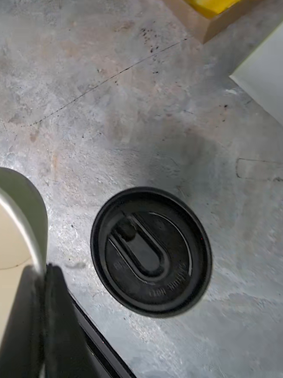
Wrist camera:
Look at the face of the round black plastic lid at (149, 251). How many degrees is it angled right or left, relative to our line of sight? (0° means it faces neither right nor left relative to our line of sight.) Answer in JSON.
{"direction": "left", "degrees": 2}

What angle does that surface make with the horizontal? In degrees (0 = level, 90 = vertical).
1°.

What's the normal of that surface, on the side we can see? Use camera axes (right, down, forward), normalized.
(-0.04, 0.05, -1.00)

